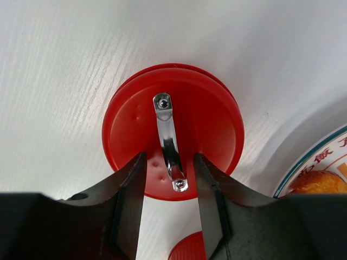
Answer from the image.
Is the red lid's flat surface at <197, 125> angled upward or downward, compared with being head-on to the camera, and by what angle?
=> down by 23°
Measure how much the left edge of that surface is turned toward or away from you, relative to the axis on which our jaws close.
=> 0°
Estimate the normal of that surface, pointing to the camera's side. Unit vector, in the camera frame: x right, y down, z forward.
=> (0.00, 0.40, -0.92)
